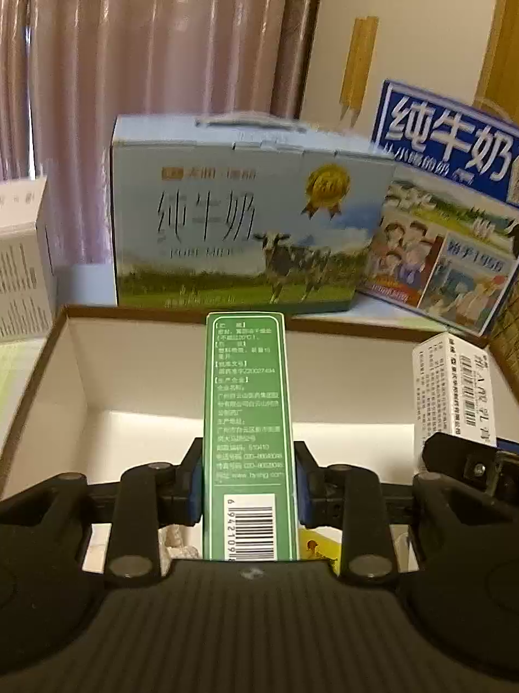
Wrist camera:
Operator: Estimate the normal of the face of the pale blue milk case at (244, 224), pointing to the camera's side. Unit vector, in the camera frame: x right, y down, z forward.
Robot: (0.27, 0.67, -0.69)
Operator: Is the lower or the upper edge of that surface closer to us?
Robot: Upper.
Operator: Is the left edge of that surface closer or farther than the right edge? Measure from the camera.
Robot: Closer.
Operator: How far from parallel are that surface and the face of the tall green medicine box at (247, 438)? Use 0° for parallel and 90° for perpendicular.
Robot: 75 degrees.
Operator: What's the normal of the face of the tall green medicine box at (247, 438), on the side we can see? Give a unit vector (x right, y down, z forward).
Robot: (0.05, -0.50, -0.86)
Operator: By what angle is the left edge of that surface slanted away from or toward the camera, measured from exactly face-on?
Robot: Toward by 1 degree.
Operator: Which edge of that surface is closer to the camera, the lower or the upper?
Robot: Lower.
